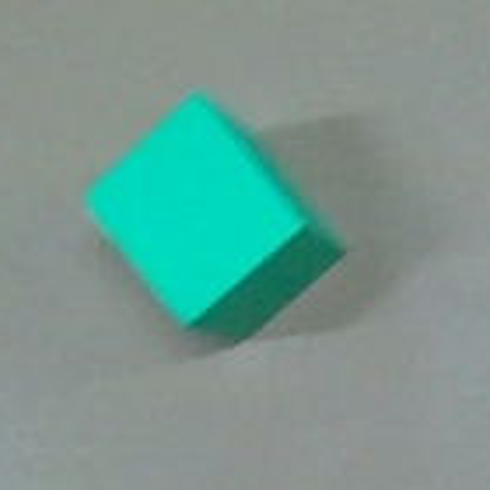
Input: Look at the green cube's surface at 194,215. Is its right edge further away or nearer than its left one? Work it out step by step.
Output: Normal (right, down, forward): x=-0.32, y=-0.09, z=-0.94
Result: nearer
